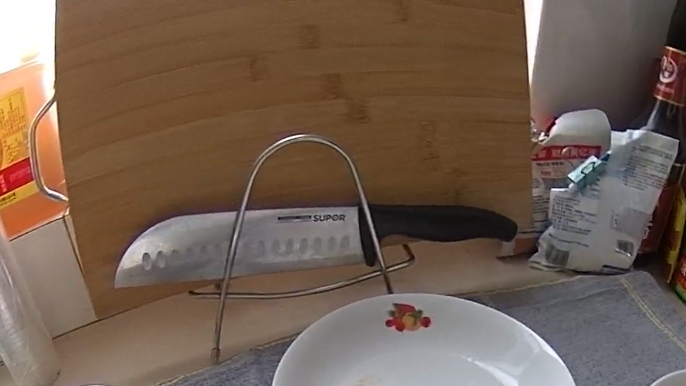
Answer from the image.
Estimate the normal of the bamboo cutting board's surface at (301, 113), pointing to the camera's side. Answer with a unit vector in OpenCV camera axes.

(0.28, 0.04, -0.96)

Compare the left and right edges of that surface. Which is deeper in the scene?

the right edge

